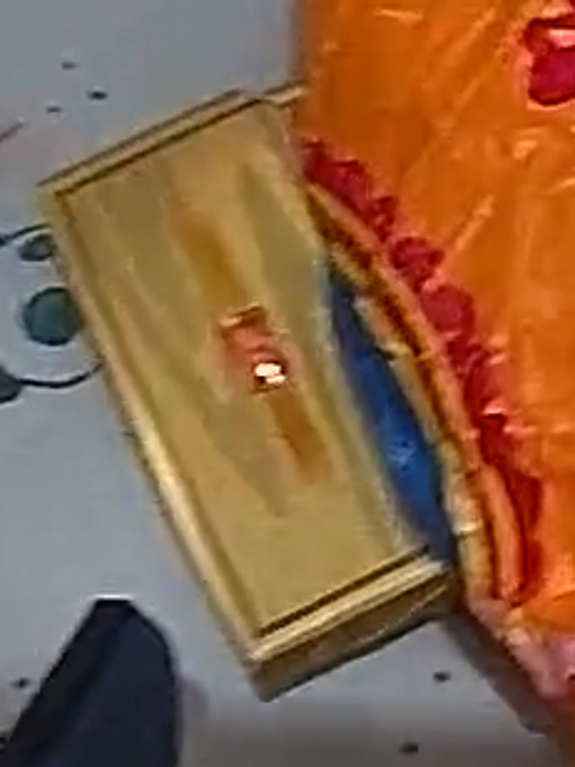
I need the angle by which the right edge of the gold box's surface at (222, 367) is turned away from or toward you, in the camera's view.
13 degrees toward
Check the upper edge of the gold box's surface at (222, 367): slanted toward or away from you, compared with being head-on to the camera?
away
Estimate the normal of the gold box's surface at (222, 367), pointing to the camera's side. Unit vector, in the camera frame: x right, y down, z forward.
[-0.18, -0.34, -0.92]
